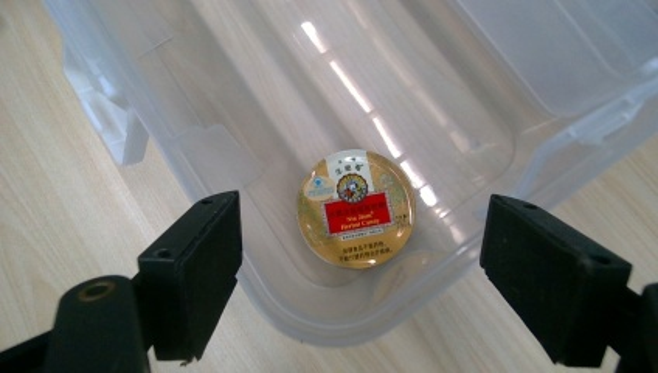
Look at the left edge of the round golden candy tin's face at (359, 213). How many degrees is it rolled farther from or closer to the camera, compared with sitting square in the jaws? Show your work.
Normal (right, down, forward): (0.00, -0.12, -0.99)
Line between the fingertips: (1.00, 0.01, 0.01)
Result: 0 degrees

